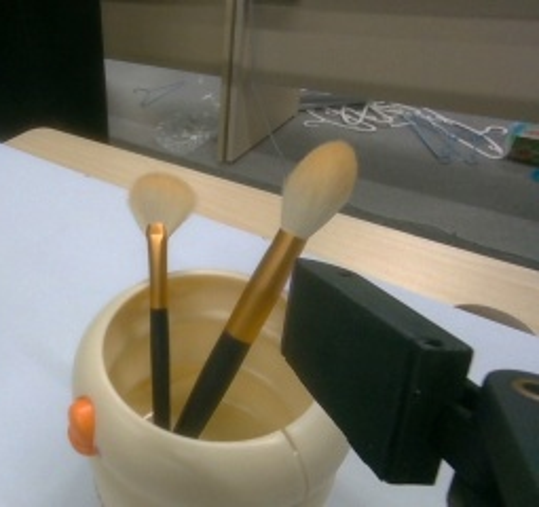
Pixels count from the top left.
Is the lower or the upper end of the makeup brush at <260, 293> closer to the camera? Upper.
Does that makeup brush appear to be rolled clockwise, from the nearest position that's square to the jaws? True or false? True.
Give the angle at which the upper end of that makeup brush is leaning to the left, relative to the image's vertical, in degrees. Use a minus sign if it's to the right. -29
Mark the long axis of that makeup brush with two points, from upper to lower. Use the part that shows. <343, 142> and <182, 435>
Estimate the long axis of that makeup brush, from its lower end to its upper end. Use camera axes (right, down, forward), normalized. x=0.45, y=-0.89, z=-0.13
